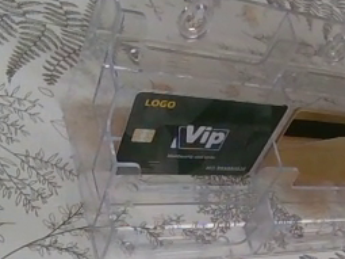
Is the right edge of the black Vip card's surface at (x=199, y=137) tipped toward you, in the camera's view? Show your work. Normal (right, down, forward): (0.29, 0.66, -0.69)
Result: No
